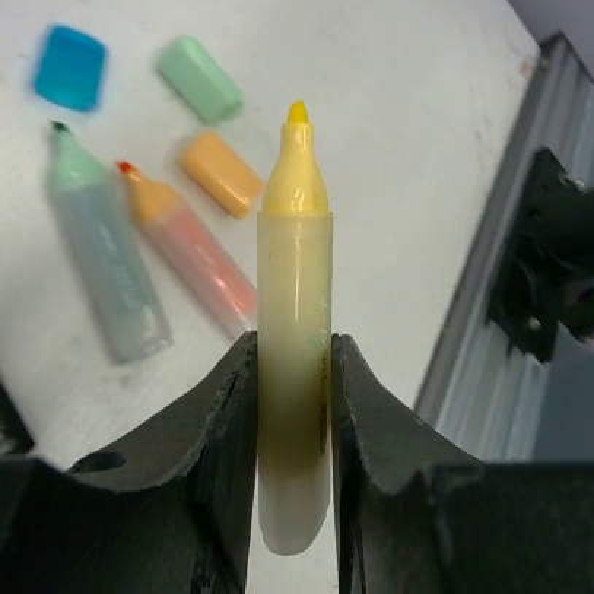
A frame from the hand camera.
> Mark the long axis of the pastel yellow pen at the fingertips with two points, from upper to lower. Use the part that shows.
[301, 102] and [290, 553]
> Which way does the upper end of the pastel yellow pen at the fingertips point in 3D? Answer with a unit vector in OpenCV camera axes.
[0.02, -0.99, -0.11]
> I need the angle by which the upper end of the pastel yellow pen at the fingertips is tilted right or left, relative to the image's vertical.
right by 1 degree
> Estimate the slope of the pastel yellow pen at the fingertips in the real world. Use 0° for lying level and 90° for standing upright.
17 degrees
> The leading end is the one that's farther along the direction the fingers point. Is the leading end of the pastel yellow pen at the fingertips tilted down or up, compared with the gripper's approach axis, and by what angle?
up by 43 degrees
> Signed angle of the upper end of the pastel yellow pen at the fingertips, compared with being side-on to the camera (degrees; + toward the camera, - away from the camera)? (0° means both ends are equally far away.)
10
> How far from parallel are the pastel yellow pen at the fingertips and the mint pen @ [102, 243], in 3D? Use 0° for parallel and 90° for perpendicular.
23 degrees
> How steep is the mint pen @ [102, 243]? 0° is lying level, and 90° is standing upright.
0 degrees
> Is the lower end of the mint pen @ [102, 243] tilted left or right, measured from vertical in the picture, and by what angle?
right by 21 degrees
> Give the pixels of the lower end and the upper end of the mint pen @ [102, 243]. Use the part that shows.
[145, 357] and [57, 122]
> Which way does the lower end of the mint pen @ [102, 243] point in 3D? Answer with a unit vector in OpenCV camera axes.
[0.36, 0.93, 0.04]
